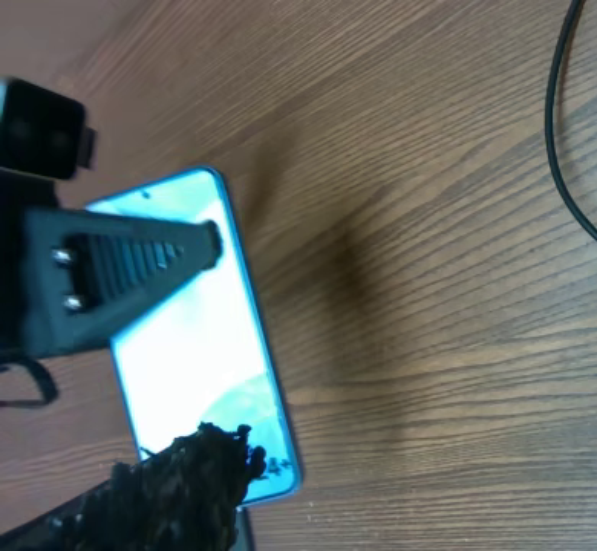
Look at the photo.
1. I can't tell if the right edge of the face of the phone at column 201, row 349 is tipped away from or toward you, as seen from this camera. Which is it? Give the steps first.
Normal (right, down, forward): [-0.47, 0.02, -0.88]
Result: Toward me
